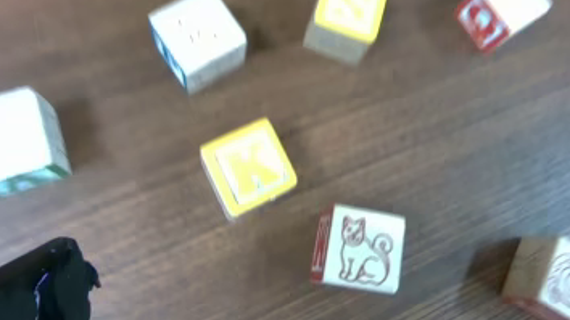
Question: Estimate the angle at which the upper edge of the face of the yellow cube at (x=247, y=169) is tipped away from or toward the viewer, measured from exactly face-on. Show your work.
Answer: Normal (right, down, forward): [0.16, -0.13, -0.98]
Result: away by 7°

